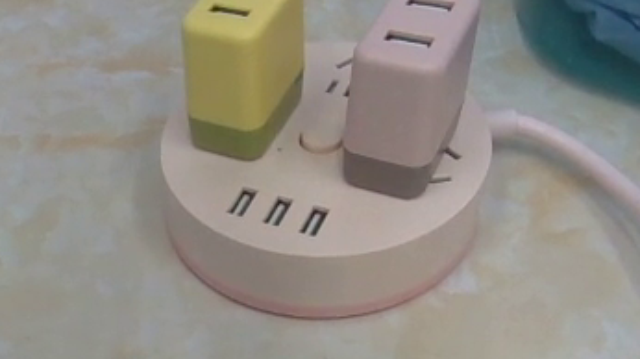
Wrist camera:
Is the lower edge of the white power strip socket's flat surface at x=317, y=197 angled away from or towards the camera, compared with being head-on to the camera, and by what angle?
Towards by 46 degrees
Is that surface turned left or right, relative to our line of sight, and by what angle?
Right by 2 degrees
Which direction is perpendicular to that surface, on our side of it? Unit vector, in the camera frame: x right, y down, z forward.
x=0.03, y=-0.73, z=-0.68
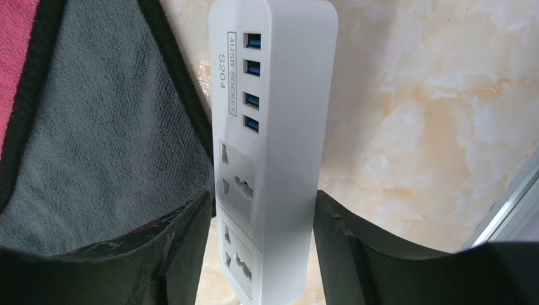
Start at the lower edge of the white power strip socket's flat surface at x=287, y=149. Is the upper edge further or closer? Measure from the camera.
Closer
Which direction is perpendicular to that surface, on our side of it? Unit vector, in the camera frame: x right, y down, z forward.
x=0.35, y=0.37, z=-0.86
